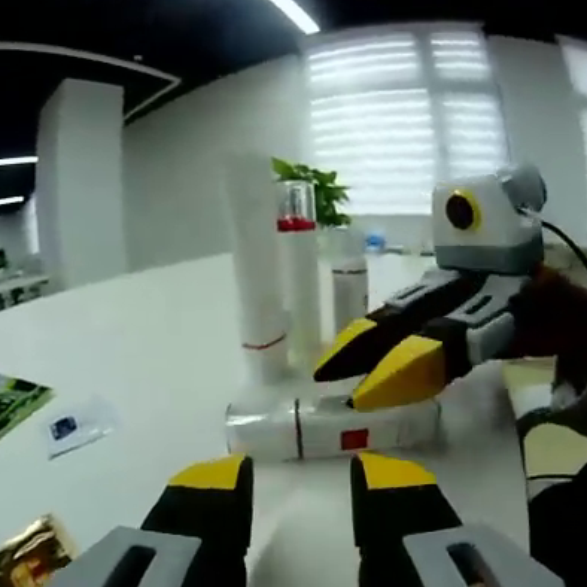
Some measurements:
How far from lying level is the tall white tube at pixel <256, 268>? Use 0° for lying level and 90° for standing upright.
88 degrees
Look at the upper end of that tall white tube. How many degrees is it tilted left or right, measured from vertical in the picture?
6 degrees left
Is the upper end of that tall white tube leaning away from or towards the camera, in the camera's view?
towards
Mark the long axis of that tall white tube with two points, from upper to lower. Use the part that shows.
<245, 153> and <270, 383>
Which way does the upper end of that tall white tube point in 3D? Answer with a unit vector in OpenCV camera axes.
x=-0.09, y=-0.97, z=-0.22
